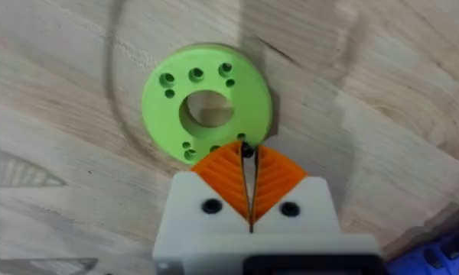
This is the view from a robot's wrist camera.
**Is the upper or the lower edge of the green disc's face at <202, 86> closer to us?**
Upper

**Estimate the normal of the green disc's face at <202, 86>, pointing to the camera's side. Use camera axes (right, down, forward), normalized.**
[-0.05, 0.50, -0.87]

